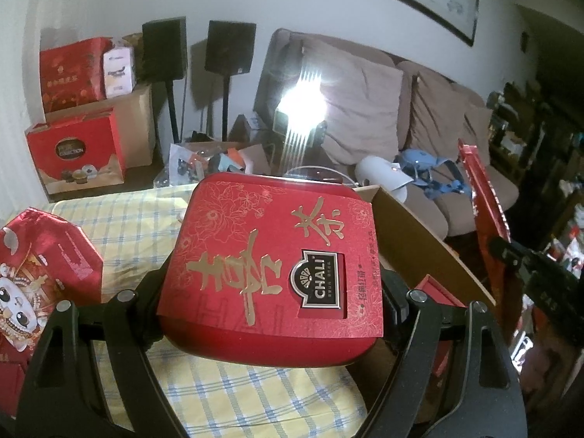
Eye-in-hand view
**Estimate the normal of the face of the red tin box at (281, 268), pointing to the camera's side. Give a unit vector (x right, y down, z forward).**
[0.15, -0.53, -0.84]

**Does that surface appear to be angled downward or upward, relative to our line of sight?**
up

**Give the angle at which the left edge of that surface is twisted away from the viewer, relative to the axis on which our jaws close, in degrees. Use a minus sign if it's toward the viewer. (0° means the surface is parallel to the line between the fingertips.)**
-4

